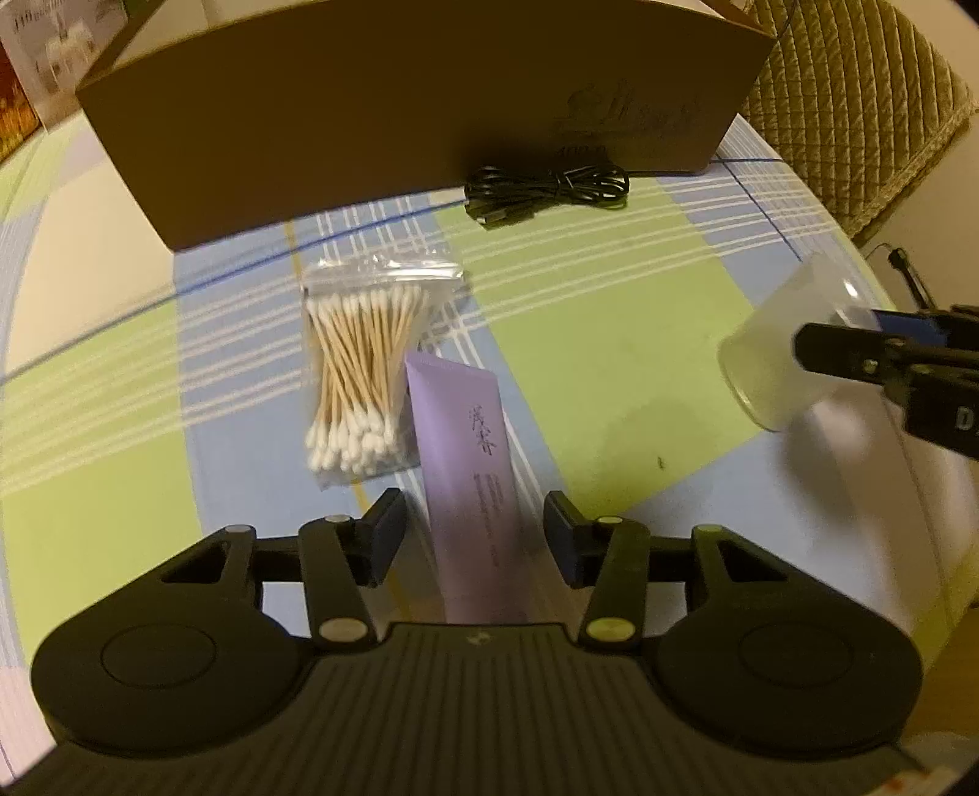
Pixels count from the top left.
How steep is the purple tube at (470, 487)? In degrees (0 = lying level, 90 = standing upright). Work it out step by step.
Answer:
Ends: upper (450, 346); lower (490, 627)
Axis, lower to upper (right, down, forward): (-0.15, -0.90, 0.40)
Up: (0.09, -0.37, -0.93)
Result: 3°
